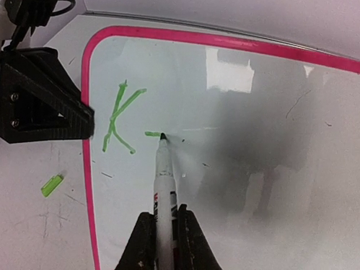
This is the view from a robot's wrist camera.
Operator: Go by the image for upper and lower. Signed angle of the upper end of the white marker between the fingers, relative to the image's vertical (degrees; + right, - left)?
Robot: -1
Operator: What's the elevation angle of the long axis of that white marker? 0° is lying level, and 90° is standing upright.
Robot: 28°
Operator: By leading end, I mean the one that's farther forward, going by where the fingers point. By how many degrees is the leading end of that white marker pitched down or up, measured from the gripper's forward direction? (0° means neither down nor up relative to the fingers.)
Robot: 6° down
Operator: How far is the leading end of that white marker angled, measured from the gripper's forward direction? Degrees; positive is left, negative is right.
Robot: 0
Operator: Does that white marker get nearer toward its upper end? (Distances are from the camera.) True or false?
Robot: false
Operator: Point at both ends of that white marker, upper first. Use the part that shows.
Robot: (x=164, y=135) and (x=166, y=269)
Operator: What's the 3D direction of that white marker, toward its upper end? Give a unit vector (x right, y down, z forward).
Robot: (-0.06, -0.48, 0.87)
